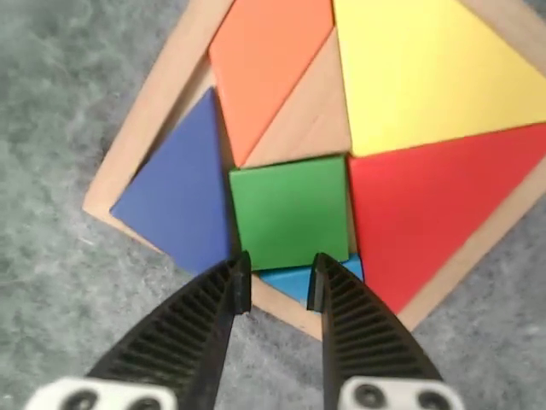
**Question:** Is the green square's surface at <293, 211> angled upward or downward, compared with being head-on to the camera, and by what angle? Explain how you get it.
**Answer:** Normal (right, down, forward): (-0.01, 0.34, -0.94)
Result: downward by 21°

